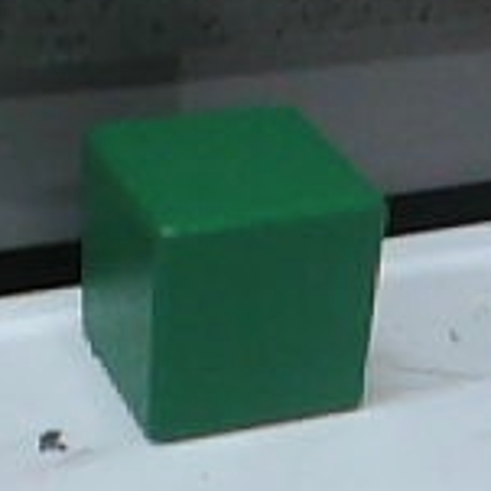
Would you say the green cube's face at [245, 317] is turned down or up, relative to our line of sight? Down
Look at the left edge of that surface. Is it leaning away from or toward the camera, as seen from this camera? Toward the camera
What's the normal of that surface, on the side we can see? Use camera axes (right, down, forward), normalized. [0.35, 0.45, -0.82]
